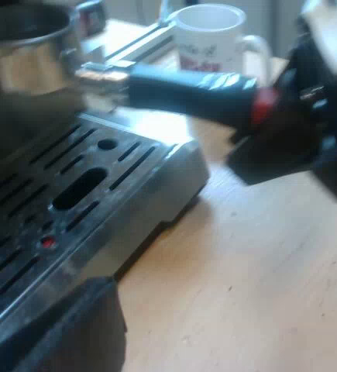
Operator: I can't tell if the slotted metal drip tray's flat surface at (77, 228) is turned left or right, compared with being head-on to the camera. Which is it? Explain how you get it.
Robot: Normal (right, down, forward): x=-0.09, y=-0.76, z=-0.65
Result: left
